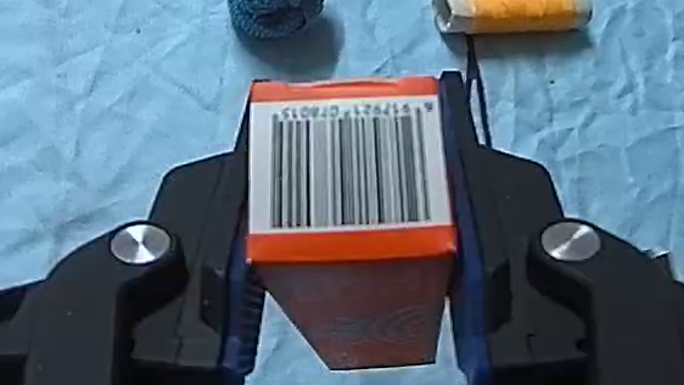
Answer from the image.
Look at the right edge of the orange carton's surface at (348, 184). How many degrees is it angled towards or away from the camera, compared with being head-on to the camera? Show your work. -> Normal (right, down, forward): x=-0.05, y=-0.37, z=-0.93
Result: 3 deg towards
